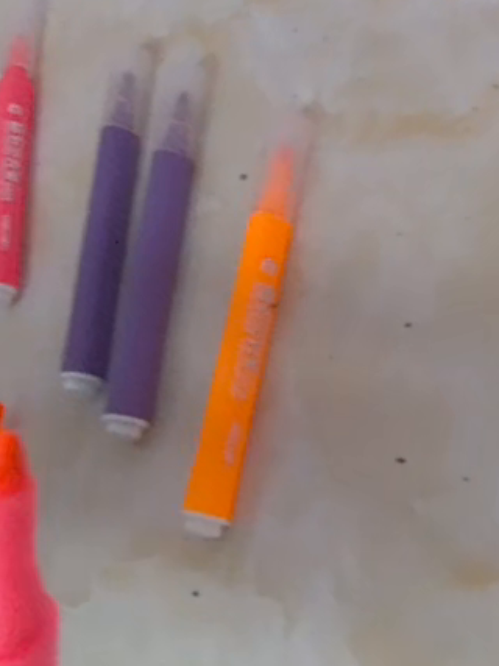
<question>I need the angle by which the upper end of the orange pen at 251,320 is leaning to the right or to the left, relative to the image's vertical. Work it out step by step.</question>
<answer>Ends: upper 299,109; lower 202,537
Result: to the right by 13°</answer>
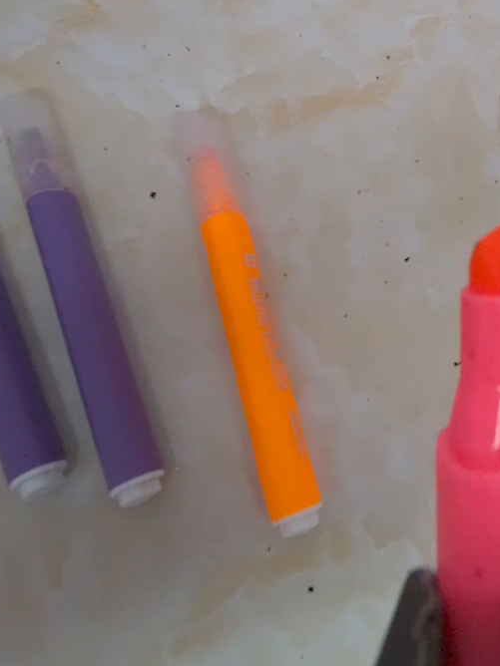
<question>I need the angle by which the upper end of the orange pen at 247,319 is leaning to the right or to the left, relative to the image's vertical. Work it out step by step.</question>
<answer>Ends: upper 195,110; lower 301,532
Result: to the left by 14°</answer>
